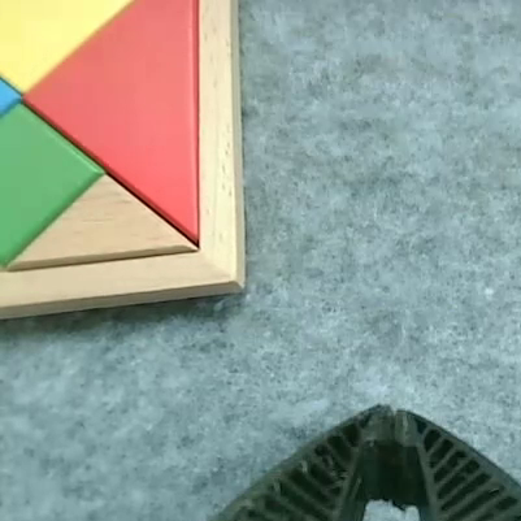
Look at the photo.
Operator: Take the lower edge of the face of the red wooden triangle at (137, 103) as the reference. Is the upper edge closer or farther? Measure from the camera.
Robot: Farther.
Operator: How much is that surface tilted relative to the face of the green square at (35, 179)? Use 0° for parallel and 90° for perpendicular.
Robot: 2 degrees.
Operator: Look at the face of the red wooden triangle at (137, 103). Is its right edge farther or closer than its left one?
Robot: Closer.
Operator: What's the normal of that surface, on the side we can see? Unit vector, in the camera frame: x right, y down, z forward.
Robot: x=-0.22, y=-0.36, z=-0.91
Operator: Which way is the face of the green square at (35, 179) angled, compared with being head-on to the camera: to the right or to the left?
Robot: Left.
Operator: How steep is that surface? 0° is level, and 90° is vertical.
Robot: 2 degrees.
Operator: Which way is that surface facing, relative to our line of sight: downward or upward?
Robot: Up.
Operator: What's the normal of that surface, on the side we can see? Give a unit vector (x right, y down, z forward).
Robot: x=-0.24, y=-0.34, z=-0.91
